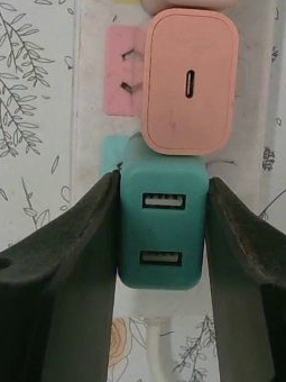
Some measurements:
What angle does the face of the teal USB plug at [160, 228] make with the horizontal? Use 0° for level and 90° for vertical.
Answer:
5°.
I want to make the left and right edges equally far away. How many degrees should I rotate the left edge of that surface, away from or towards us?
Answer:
Turn it away from us by 4°.
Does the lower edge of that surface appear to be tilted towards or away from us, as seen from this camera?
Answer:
Away from us.
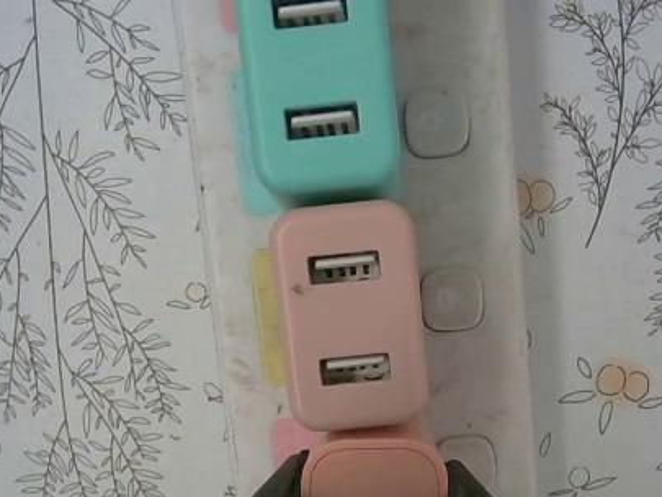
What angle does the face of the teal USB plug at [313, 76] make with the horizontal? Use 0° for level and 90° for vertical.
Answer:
4°.
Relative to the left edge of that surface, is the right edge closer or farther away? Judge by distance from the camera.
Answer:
Closer.
